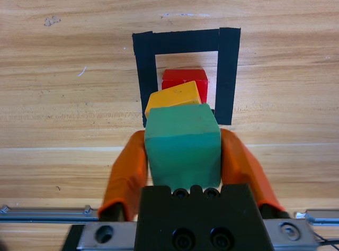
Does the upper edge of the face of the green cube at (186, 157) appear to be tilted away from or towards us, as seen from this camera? towards
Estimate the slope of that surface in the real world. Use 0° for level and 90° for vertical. 6°
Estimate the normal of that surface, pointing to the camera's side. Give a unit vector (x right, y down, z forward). [0.00, 0.39, -0.92]
